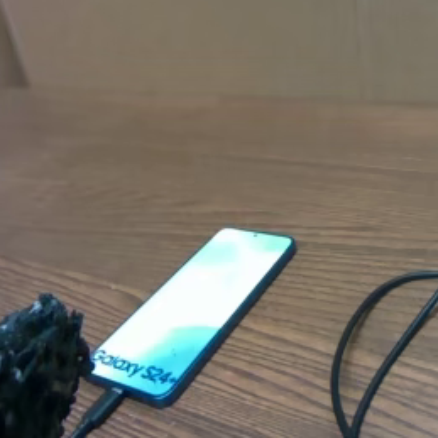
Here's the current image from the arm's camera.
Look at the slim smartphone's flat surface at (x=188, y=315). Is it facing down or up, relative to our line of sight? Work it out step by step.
Normal (right, down, forward): x=-0.26, y=-0.83, z=-0.50
Result: up

